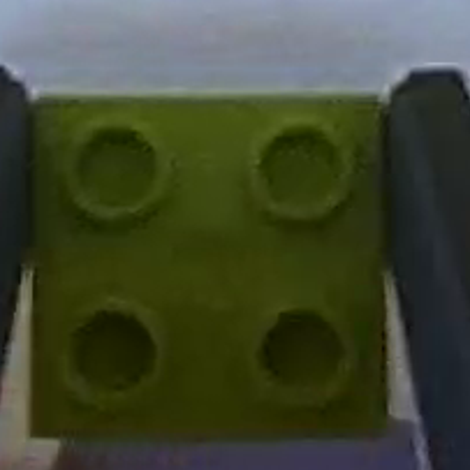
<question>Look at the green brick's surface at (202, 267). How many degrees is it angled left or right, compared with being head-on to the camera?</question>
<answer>2 deg left</answer>
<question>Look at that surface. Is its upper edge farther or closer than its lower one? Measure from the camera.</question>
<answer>Closer</answer>
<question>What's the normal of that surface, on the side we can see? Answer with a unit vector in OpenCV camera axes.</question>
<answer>[0.00, 0.20, -0.98]</answer>
